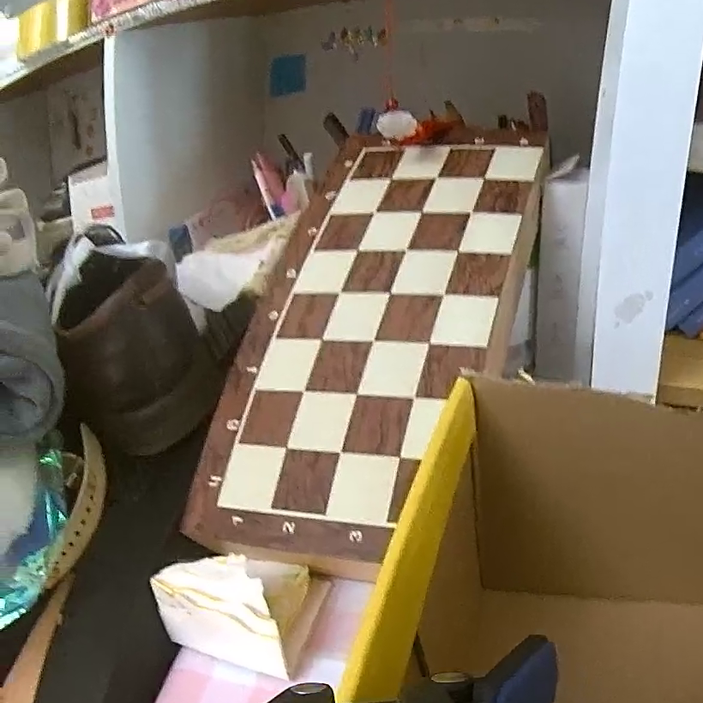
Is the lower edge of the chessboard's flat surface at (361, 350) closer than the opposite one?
yes
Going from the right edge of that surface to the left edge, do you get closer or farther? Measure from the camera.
farther
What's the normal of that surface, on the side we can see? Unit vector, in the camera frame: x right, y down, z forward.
x=-0.32, y=-0.55, z=-0.77
